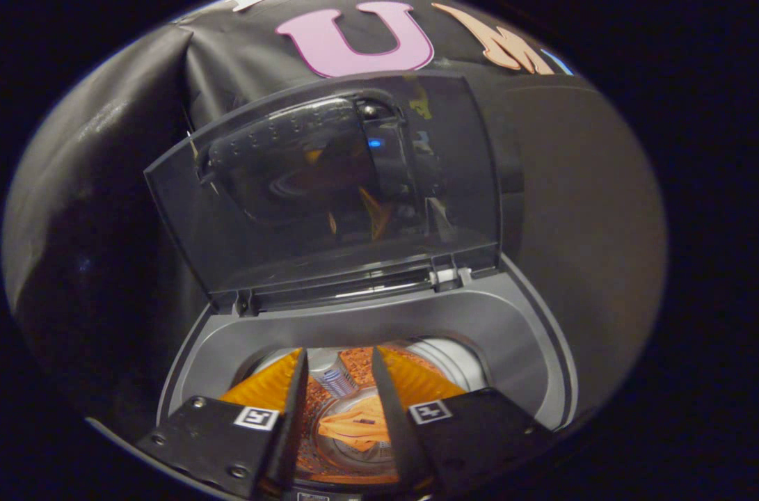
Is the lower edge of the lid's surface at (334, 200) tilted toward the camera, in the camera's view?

No

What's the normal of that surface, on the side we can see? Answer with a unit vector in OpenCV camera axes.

(0.12, 0.48, -0.87)

